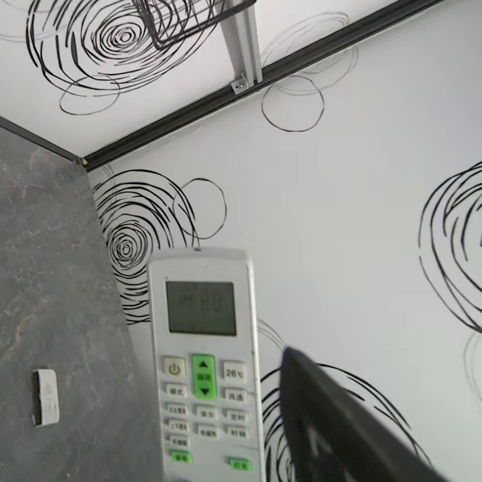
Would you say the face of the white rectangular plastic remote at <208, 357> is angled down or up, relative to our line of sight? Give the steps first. Normal (right, down, forward): (0.02, 0.29, -0.96)
Result: Down.
